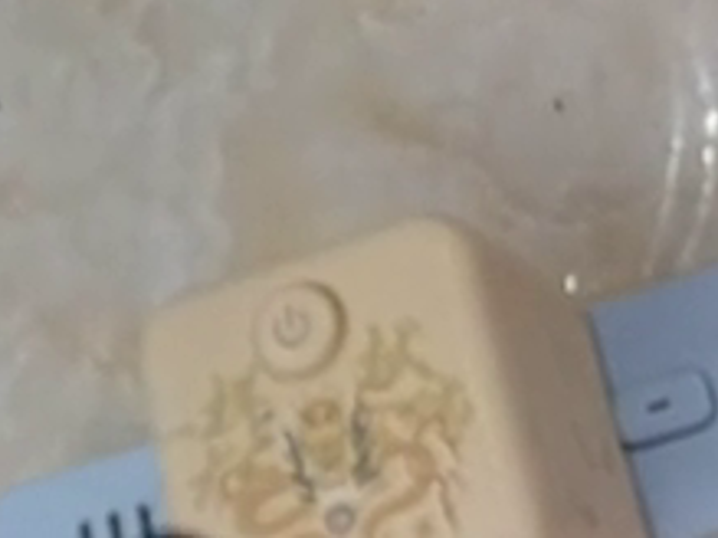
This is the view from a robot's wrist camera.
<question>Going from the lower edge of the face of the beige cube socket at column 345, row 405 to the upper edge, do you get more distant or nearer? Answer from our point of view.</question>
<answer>more distant</answer>
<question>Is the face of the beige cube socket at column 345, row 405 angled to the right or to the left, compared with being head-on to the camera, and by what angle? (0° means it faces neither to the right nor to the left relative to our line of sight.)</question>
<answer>to the left by 25°</answer>
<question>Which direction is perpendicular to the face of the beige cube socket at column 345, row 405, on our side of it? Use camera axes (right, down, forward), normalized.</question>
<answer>(-0.42, -0.23, -0.88)</answer>
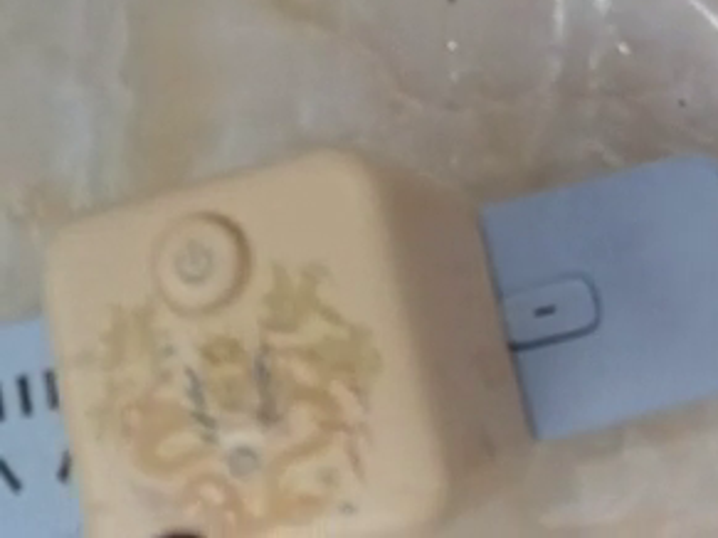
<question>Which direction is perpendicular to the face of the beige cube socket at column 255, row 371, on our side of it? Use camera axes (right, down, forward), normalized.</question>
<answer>(-0.32, -0.05, -0.95)</answer>
